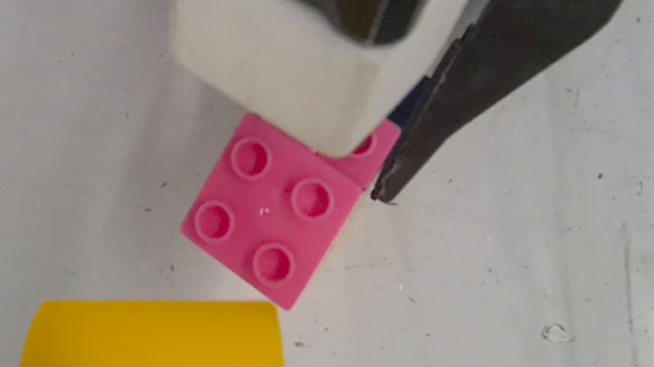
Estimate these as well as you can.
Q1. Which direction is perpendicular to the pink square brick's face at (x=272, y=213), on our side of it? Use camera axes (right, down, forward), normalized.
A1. (-0.05, 0.10, -0.99)

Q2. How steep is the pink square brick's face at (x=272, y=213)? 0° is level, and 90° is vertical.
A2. 5°

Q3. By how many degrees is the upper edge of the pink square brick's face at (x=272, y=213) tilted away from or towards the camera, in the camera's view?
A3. 8° towards

